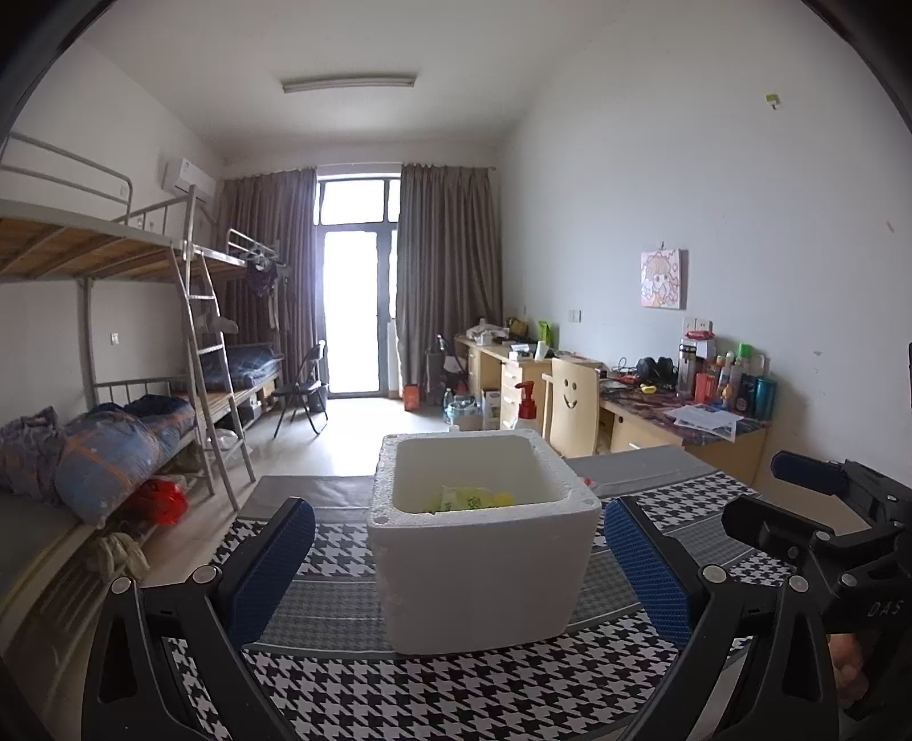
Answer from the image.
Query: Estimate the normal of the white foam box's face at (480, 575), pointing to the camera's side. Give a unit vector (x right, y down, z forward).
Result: [0.12, 0.18, -0.98]
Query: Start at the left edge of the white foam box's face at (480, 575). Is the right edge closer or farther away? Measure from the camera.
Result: farther away
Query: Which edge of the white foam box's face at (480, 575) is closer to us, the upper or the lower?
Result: the upper edge
